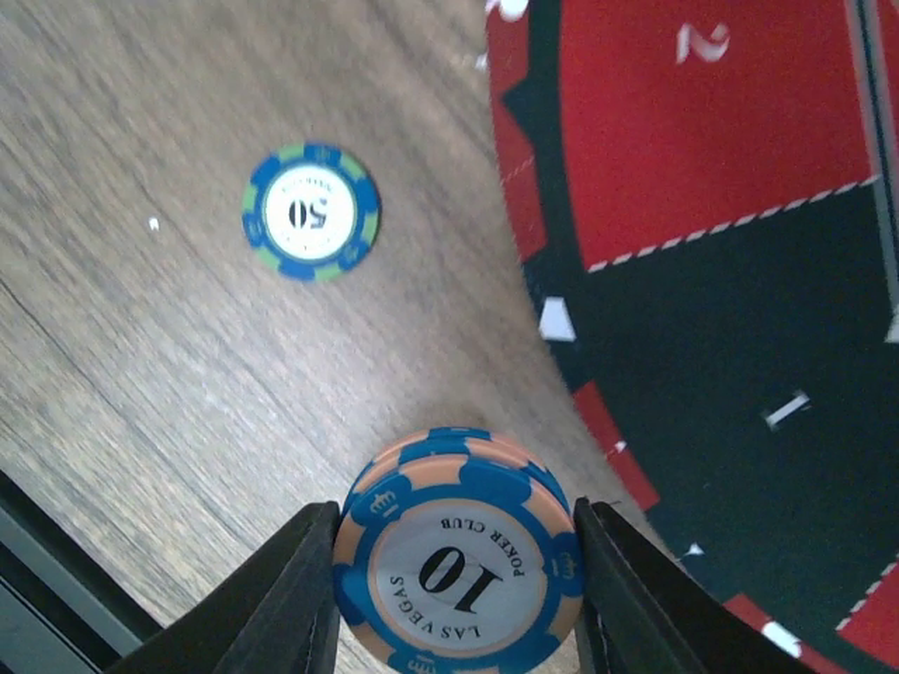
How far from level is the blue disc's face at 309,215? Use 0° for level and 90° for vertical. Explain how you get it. Normal (right, down, forward): (0.01, 0.10, -0.99)
Up: (-0.01, 0.11, -0.99)
Result: 1°
